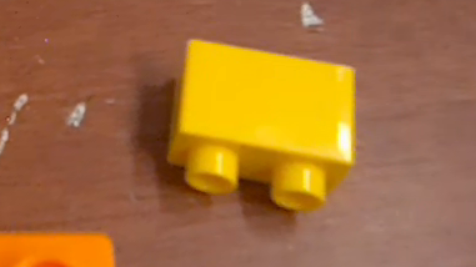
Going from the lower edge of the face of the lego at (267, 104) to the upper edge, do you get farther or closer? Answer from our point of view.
Farther.
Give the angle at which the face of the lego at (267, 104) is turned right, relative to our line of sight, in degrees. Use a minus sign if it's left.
15
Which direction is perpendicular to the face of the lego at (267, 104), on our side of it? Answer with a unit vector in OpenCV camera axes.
[0.21, -0.37, -0.91]
